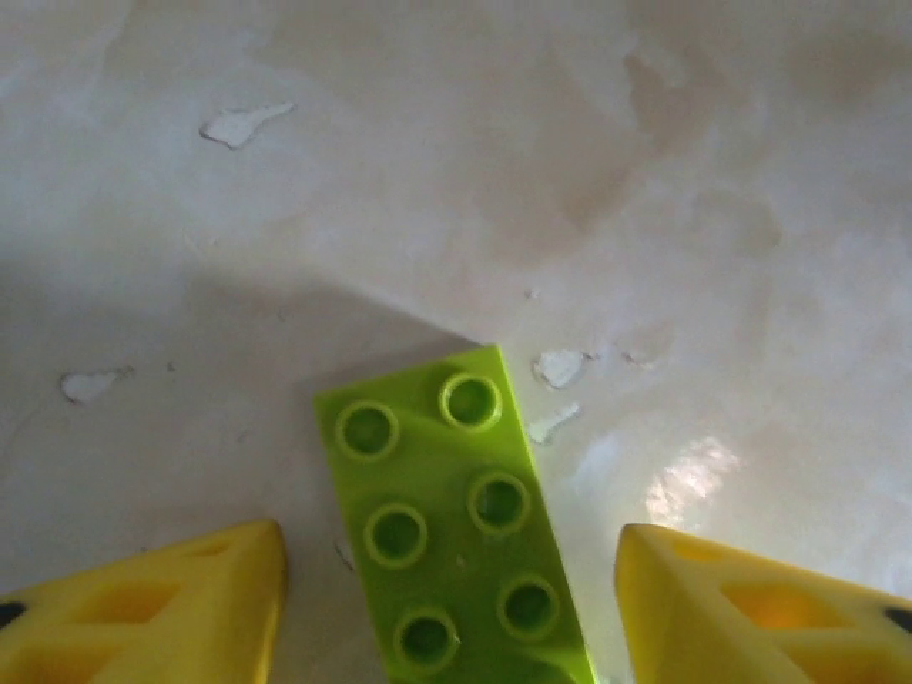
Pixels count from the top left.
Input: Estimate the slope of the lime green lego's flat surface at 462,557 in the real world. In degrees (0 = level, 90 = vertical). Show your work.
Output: Normal (right, down, forward): x=0.08, y=-0.17, z=-0.98
Up: x=0.08, y=-0.09, z=-0.99
Result: 5 deg
